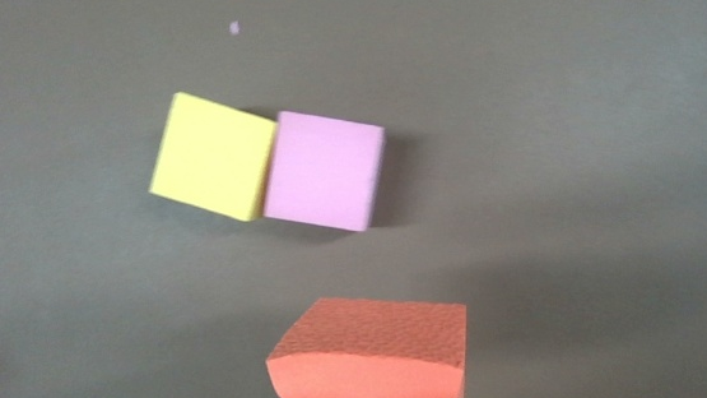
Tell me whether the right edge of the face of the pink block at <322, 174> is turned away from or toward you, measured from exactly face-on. Toward
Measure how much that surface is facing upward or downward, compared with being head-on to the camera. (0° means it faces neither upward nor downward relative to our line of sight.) 3° up
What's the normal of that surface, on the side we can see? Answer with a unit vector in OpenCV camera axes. (-0.09, 0.00, -1.00)
